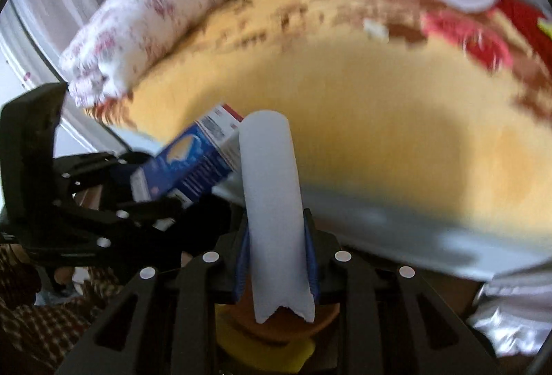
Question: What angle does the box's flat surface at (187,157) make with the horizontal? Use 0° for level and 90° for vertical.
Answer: 6 degrees.

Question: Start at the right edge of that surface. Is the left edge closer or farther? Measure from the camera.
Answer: Farther.

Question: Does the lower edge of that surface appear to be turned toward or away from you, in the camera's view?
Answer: Toward.

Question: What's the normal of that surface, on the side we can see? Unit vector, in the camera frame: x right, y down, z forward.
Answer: (-0.26, -0.46, -0.85)

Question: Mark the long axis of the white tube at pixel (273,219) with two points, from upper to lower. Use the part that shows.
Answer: (262,110) and (286,326)

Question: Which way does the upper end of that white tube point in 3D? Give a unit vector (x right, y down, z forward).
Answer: (-0.11, -0.96, 0.25)

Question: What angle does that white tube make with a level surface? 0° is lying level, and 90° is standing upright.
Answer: 9 degrees.

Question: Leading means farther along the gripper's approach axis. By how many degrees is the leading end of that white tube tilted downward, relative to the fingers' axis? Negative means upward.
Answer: -55

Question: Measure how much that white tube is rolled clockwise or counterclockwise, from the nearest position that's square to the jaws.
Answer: 8 degrees CCW.

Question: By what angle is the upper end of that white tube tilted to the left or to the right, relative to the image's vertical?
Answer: 6 degrees left.

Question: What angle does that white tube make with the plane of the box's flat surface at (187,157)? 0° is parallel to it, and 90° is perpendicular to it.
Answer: 15 degrees.

